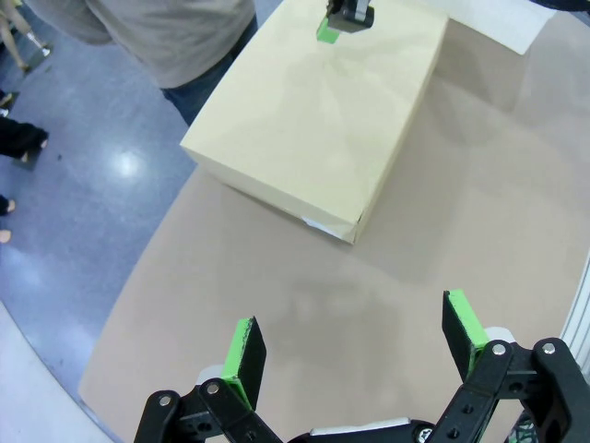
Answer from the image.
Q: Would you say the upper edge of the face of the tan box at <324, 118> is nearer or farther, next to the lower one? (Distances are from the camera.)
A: Farther
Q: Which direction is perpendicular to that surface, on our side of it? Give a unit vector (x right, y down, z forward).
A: (-0.12, -0.22, -0.97)
